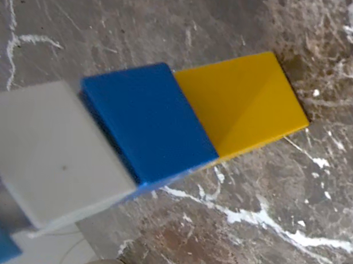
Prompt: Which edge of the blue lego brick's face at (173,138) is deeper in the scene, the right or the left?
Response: Right

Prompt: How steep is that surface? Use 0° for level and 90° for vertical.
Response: 80°

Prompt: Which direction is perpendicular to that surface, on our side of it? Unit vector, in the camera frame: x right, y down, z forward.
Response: (0.40, -0.21, -0.89)

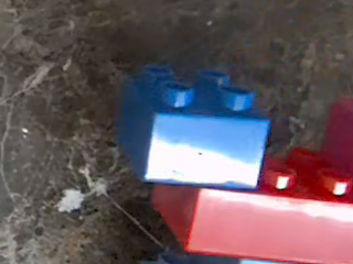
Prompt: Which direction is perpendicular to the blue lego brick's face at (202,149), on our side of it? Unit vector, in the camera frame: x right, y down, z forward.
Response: (0.30, 0.28, -0.91)

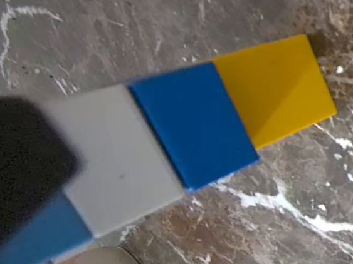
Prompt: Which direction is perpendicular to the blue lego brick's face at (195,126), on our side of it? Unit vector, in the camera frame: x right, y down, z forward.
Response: (0.33, -0.08, -0.94)

